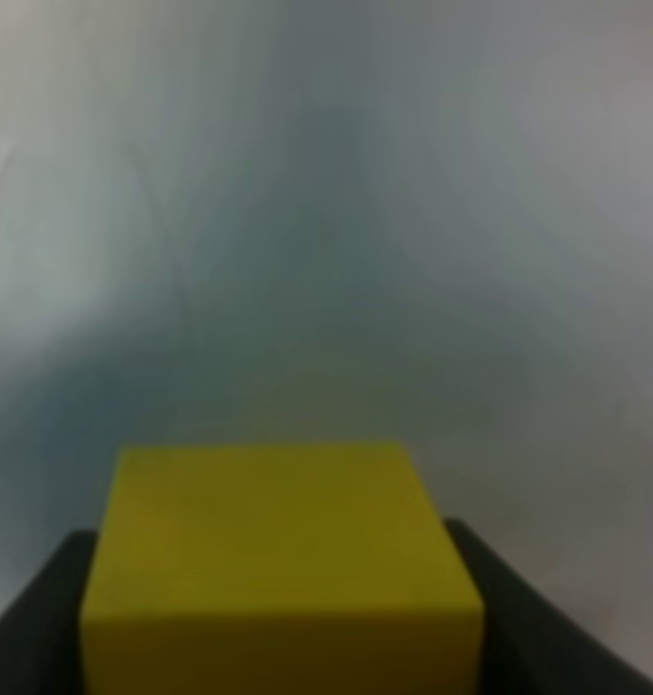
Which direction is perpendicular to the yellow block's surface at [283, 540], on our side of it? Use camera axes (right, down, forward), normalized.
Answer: x=0.03, y=-0.93, z=-0.36
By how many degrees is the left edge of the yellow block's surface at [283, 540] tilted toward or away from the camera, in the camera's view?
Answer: 2 deg toward.
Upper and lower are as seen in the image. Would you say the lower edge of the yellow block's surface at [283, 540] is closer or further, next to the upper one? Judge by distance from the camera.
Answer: Closer.
